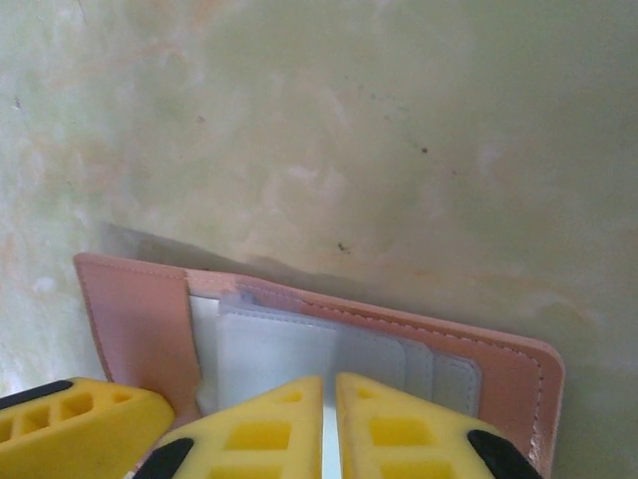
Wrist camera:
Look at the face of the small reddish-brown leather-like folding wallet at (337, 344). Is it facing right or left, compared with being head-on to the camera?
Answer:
Left.
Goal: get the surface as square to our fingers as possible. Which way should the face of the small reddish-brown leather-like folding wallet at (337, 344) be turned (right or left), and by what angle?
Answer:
Turn it 30° right.
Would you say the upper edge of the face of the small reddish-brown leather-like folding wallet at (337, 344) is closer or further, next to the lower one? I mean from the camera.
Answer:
Closer.
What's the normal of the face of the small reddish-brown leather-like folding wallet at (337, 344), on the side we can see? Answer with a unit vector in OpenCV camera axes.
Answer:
[-0.50, 0.26, -0.82]
